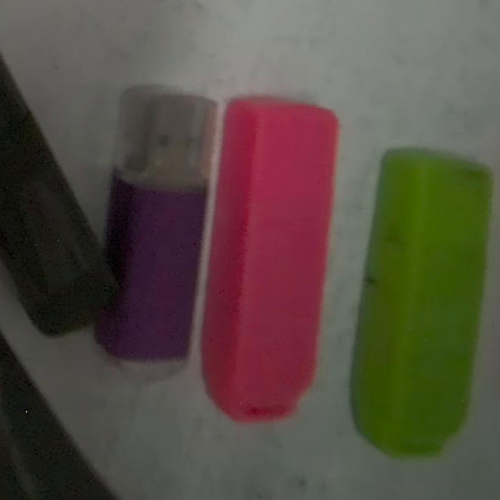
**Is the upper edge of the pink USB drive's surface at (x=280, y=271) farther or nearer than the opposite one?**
Nearer.

